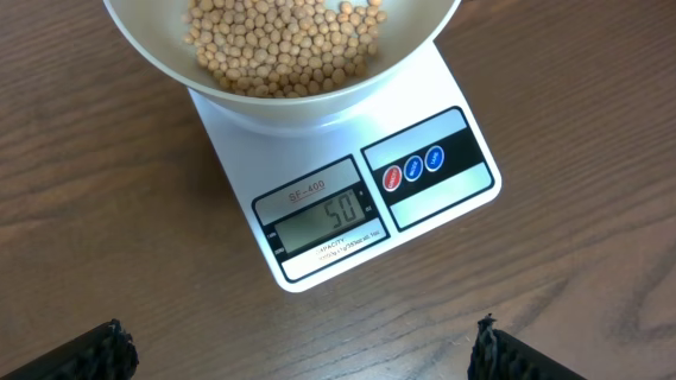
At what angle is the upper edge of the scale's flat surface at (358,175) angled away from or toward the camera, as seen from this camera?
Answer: 8 deg away from the camera
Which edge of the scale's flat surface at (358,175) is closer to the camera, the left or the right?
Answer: the left edge
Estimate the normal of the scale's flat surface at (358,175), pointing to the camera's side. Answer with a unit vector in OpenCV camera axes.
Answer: [0.11, -0.11, -0.99]
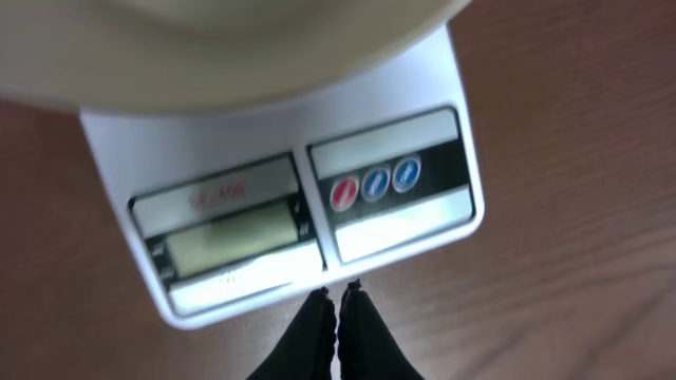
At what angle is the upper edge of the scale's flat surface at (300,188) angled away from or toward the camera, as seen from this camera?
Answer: 8 deg toward the camera
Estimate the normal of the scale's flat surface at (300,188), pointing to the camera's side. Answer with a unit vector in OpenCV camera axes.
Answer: [0.16, 0.15, -0.98]
